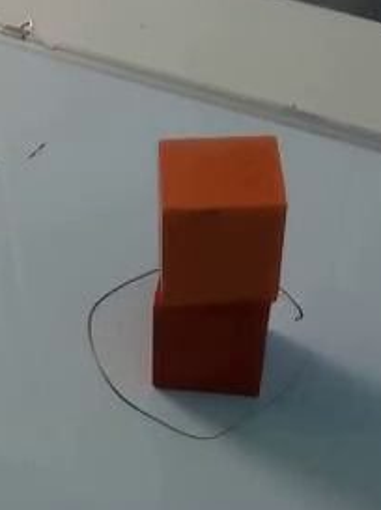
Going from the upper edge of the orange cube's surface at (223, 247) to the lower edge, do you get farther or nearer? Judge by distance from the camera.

farther

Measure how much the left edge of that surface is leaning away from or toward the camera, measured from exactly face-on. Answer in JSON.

{"direction": "none", "degrees": 0}

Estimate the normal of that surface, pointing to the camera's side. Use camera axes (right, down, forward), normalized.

[-0.02, 0.59, -0.81]

